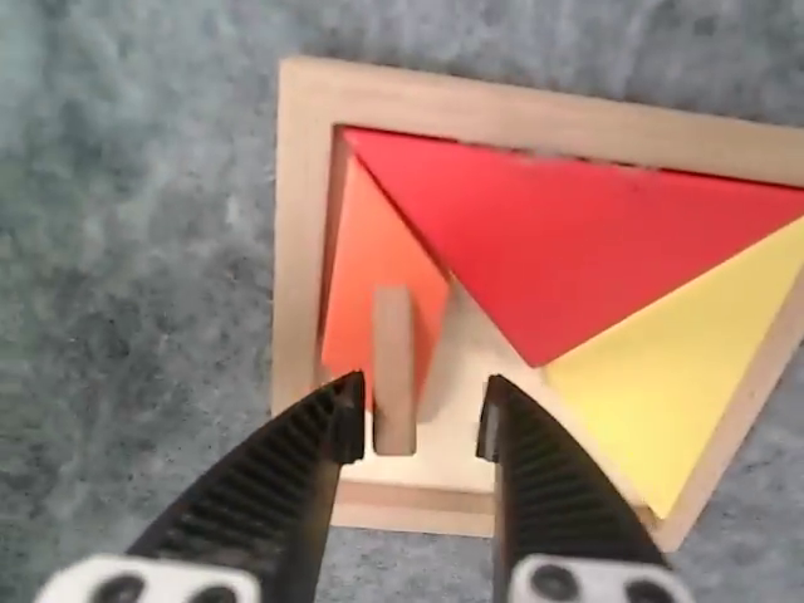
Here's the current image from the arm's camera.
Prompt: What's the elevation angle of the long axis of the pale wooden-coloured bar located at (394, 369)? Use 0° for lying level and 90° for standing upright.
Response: 22°

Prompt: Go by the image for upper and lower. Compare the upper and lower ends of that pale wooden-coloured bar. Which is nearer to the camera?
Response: upper

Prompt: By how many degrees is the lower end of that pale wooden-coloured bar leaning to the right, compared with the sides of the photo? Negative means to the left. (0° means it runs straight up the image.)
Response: 1

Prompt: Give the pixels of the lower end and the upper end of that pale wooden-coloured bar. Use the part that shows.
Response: (395, 455) and (393, 286)

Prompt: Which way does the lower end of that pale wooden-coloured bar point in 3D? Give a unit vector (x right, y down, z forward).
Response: (0.01, 0.99, 0.13)

